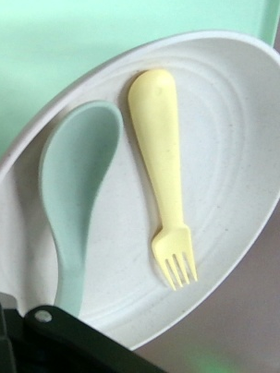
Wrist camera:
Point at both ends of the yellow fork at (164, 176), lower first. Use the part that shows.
(178, 290) and (150, 69)

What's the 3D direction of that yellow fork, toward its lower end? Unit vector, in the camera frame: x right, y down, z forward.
(0.11, 0.79, 0.60)

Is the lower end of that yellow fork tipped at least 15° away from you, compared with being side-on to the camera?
yes

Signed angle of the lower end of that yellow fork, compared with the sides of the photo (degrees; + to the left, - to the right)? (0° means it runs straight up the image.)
-7

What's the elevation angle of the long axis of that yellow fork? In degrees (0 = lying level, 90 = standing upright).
3°

